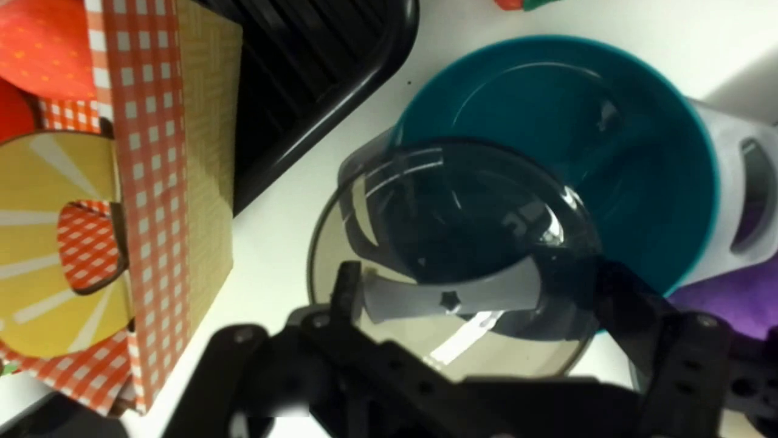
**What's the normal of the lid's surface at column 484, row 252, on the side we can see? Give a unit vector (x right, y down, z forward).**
[-0.21, 0.23, -0.95]

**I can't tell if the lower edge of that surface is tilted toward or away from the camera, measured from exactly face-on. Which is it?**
away

